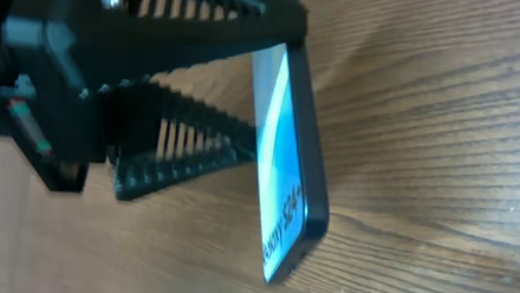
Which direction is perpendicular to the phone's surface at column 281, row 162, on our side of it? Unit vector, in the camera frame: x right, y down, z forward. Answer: (-0.98, -0.03, -0.18)
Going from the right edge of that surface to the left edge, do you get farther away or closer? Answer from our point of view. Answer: Farther away
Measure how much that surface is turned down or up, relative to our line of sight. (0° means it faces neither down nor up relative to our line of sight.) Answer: Up by 5 deg
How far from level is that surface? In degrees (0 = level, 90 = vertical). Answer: 37 deg
